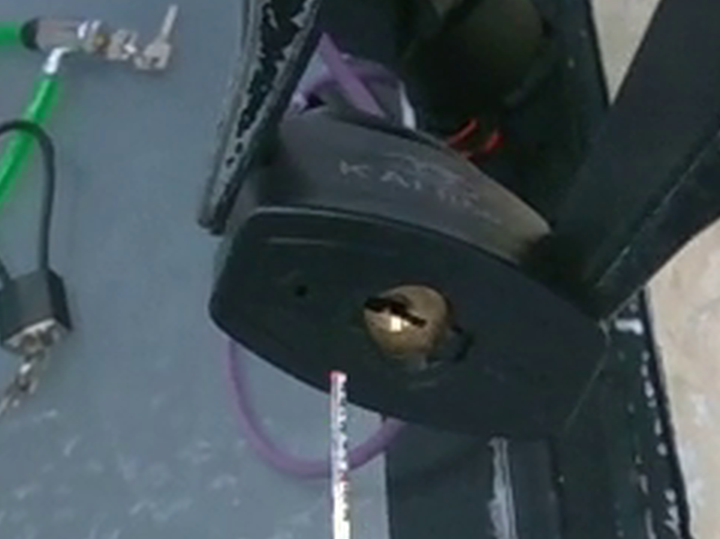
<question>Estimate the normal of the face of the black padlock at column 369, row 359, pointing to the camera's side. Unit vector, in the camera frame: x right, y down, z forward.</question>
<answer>[0.03, 0.40, -0.91]</answer>
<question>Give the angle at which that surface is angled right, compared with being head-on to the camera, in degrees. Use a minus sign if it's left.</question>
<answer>2</answer>
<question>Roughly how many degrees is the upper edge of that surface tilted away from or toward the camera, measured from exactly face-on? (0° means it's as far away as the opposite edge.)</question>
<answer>28° toward</answer>
